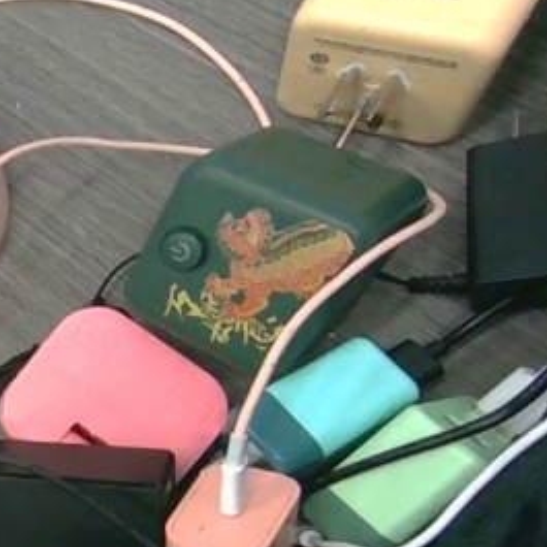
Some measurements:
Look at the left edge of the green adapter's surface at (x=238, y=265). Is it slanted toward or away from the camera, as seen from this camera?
away
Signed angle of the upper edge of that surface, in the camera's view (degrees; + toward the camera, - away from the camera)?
14
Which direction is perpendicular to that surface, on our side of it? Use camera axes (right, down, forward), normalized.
x=-0.32, y=0.23, z=-0.92
